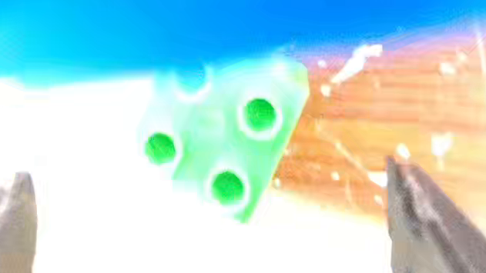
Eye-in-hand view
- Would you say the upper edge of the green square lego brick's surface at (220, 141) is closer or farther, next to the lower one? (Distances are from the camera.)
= Closer
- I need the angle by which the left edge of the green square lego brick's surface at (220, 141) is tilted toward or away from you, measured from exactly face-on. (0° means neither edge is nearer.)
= Away from me by 7 degrees
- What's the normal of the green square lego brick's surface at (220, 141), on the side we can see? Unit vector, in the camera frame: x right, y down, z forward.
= (-0.08, 0.34, -0.94)
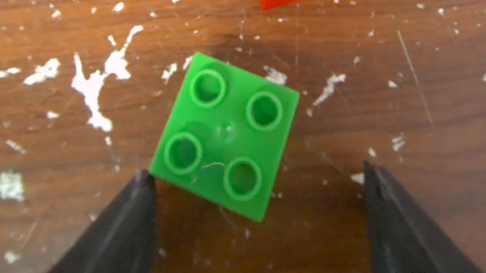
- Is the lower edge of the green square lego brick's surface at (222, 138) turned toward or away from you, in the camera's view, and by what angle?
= Away from me by 4 degrees
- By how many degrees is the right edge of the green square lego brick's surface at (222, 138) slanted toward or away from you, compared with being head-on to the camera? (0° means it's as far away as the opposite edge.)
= Toward me by 7 degrees
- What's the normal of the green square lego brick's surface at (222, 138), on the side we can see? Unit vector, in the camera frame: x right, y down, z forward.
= (-0.06, 0.07, -1.00)
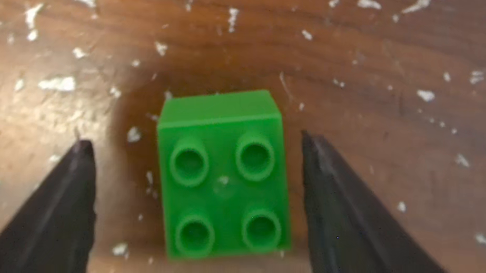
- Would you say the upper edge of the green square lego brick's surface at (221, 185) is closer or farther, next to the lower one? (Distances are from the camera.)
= Closer
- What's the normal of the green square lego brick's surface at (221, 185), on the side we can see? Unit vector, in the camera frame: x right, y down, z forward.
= (0.08, 0.40, -0.91)
